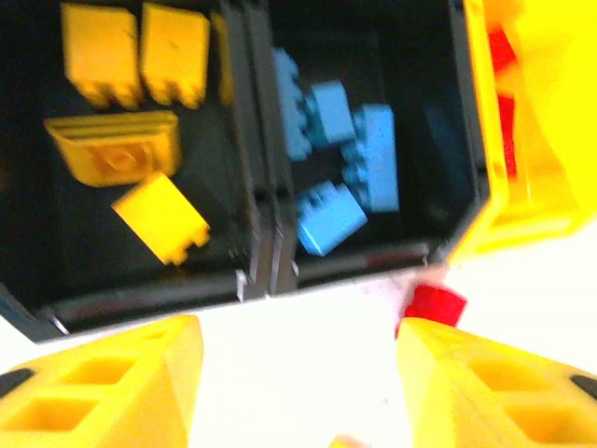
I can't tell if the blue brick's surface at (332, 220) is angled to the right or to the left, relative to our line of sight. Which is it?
to the right
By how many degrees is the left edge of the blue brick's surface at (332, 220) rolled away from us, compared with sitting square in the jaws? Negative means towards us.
-17
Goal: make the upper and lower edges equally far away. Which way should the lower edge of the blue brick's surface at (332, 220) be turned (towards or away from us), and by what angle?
turn it away from us by 1°
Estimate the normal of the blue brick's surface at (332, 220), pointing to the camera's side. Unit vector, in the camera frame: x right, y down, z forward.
(0.28, 0.00, -0.96)
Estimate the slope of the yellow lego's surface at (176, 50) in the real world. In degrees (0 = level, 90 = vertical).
0°
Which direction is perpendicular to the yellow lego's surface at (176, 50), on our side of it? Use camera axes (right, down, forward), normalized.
(0.27, 0.01, -0.96)
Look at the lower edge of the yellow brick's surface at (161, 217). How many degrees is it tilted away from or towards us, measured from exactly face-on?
towards us by 1°
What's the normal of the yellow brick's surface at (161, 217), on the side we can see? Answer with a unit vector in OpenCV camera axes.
(0.25, 0.00, -0.97)
